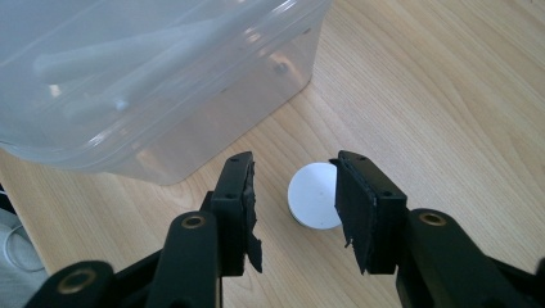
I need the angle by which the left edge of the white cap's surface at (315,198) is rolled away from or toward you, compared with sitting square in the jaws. 6 degrees away.
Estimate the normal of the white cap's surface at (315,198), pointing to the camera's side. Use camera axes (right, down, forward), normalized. (-0.10, -0.27, -0.96)
